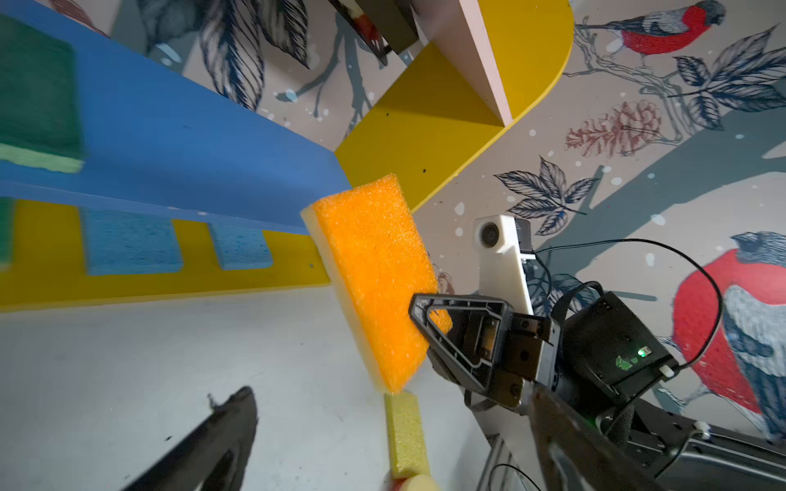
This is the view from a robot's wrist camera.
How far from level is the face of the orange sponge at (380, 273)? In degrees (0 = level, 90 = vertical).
31°

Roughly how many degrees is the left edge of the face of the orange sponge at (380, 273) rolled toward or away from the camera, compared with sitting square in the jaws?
Toward the camera by 40°

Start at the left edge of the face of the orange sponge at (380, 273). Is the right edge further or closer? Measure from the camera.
Further

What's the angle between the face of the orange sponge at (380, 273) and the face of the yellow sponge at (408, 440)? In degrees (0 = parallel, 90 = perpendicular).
31°

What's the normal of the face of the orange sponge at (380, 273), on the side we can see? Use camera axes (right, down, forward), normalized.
[0.66, -0.17, -0.73]

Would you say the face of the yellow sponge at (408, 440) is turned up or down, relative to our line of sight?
Up

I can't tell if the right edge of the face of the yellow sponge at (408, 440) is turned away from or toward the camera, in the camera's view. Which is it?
Away from the camera

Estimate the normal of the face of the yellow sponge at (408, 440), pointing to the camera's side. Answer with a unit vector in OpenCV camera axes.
[0.70, -0.59, -0.40]

